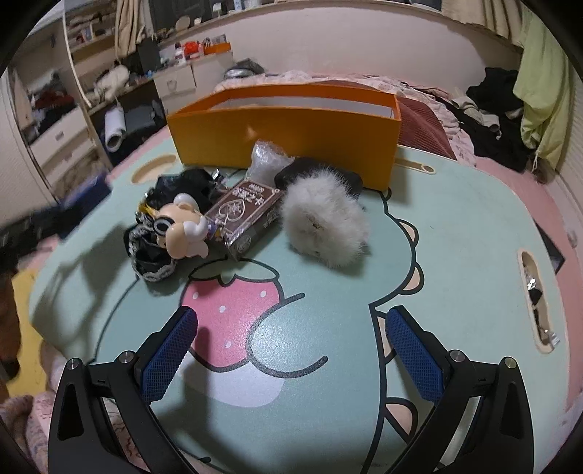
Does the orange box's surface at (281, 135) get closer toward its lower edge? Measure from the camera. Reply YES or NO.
NO
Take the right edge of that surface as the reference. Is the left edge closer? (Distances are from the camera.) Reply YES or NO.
NO
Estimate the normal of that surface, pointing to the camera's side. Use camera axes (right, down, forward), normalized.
[-0.35, 0.74, -0.58]
